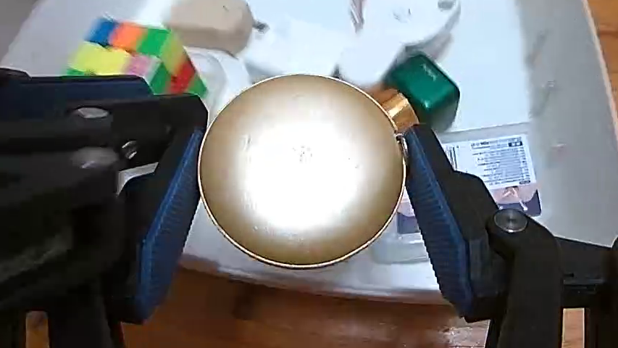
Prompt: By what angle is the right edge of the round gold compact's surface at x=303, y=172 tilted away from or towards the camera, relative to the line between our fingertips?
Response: Towards by 1 deg.

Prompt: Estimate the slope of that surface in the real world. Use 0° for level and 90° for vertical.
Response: 13 deg.

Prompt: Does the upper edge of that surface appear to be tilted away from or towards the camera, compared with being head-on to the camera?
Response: Away.

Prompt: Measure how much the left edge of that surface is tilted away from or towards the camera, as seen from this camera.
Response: Away by 1 deg.

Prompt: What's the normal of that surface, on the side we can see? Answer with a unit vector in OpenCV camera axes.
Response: [0.00, -0.21, -0.98]

